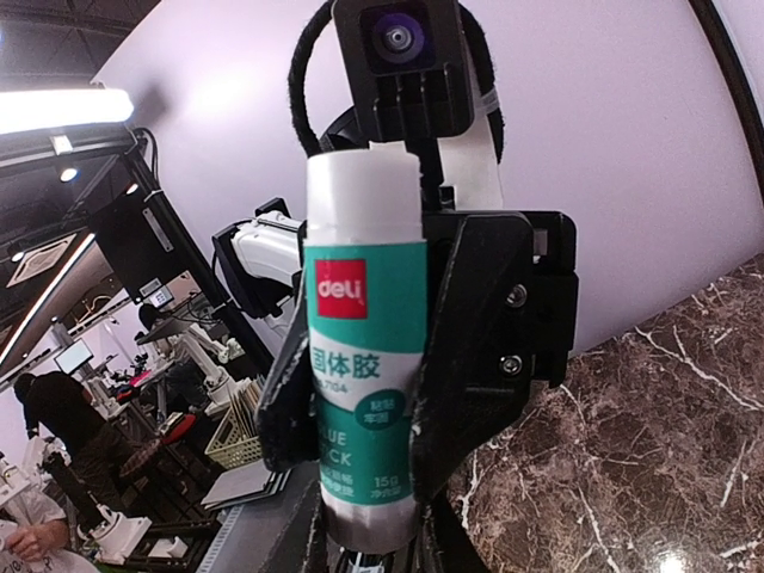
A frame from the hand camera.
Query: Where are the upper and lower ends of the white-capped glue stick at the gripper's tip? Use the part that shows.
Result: (365,149) and (366,554)
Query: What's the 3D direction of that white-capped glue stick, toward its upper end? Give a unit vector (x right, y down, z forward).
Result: (0.00, -1.00, -0.09)
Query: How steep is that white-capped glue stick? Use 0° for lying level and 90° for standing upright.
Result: 57°
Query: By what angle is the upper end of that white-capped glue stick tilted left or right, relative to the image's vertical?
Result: 0°
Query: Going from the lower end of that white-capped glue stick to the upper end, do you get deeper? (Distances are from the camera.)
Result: no
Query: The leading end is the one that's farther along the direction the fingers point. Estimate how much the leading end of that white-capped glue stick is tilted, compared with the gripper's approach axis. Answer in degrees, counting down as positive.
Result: -70
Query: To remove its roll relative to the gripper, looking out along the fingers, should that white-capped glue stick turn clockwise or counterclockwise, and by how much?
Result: 0°
